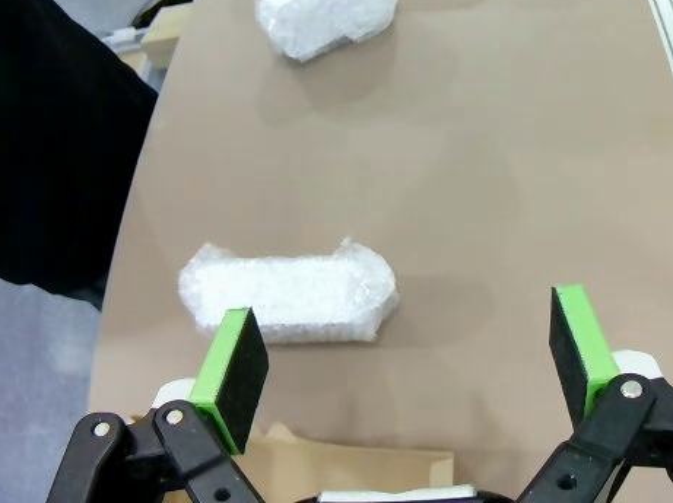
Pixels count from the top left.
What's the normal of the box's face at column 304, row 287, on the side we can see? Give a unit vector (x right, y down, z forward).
(-0.24, -0.31, -0.92)
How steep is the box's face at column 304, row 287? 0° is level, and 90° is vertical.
1 degree
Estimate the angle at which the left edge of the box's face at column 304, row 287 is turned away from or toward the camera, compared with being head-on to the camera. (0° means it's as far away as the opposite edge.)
away from the camera by 18 degrees
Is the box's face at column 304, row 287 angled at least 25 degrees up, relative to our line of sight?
no
